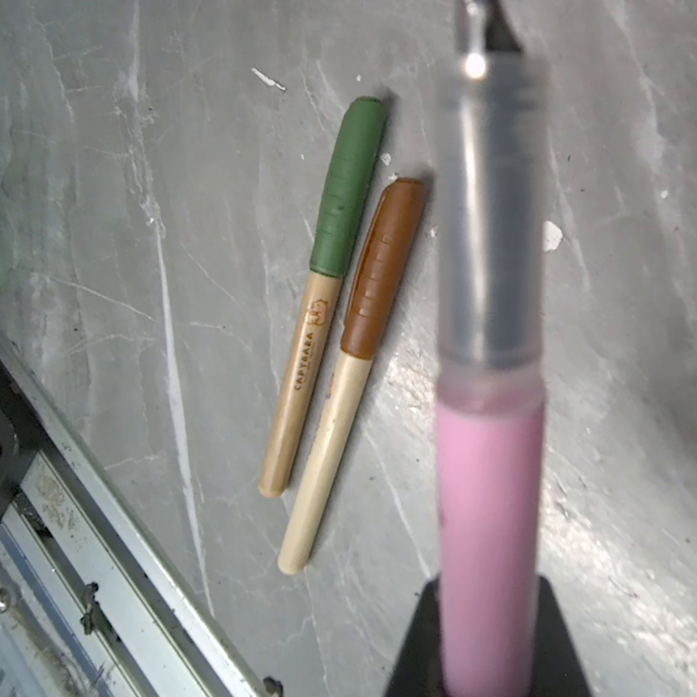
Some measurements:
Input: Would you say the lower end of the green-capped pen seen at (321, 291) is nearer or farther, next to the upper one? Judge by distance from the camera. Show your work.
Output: Ends: lower (272, 496); upper (369, 96)
Axis, upper to lower (right, down, forward): [-0.24, 0.93, 0.27]
Result: Farther
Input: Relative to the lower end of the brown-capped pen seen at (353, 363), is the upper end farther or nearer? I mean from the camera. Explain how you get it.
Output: Ends: upper (408, 176); lower (291, 574)
Axis, lower to upper (right, down, forward): [0.27, -0.92, -0.29]
Result: Nearer
